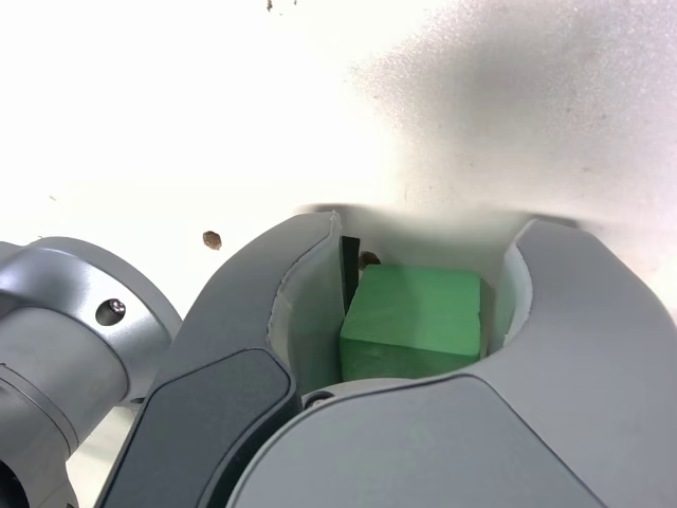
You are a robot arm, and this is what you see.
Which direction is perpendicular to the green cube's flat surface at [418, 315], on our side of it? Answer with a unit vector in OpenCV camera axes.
x=-0.07, y=-0.82, z=-0.56
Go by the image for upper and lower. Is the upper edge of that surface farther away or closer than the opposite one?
Farther away.
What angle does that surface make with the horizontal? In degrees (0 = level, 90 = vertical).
87°.
